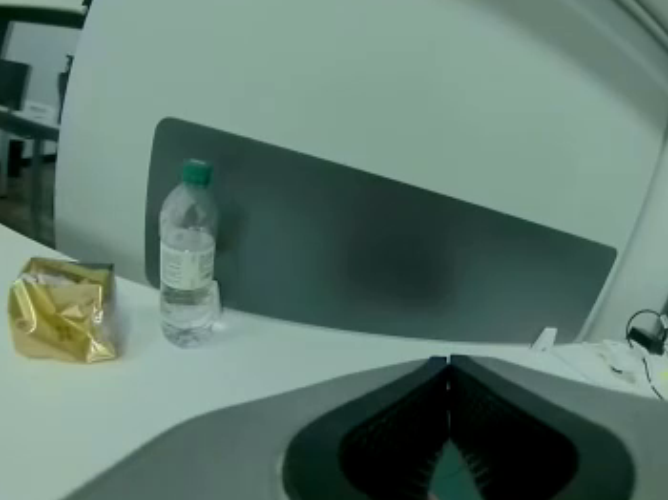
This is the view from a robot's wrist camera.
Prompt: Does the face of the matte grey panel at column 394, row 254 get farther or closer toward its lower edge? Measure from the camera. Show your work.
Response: Normal (right, down, forward): x=-0.06, y=0.40, z=-0.91
Result: Farther.

